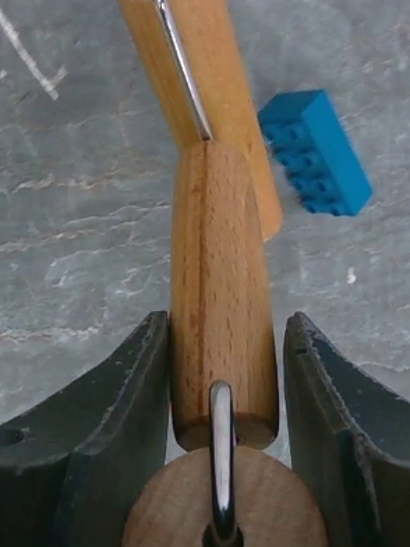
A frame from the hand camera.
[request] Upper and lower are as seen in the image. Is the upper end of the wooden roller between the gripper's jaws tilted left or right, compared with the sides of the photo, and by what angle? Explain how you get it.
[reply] Ends: upper (213, 140); lower (224, 449)
Result: Left by 2°.
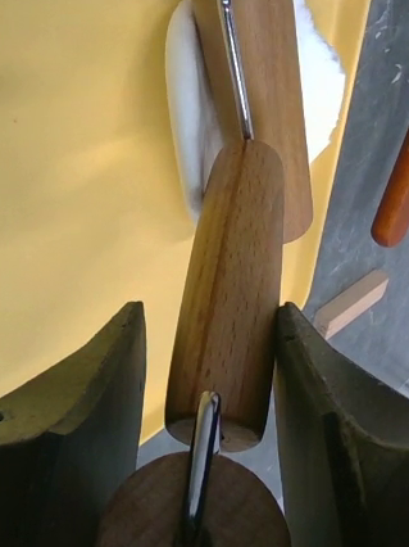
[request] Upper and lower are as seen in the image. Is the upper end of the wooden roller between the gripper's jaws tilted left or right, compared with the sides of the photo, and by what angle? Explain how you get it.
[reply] Ends: upper (253, 141); lower (211, 447)
Result: Right by 8°.
